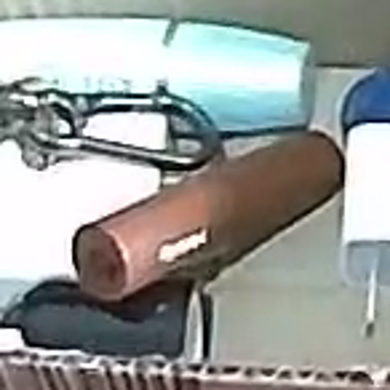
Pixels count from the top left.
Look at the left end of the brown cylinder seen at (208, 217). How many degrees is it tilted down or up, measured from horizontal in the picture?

26 deg down.

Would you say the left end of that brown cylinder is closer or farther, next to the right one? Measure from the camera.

Closer.

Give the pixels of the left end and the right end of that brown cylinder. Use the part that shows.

(76, 281) and (341, 153)

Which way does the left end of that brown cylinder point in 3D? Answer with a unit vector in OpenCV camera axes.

(-0.64, 0.30, -0.70)

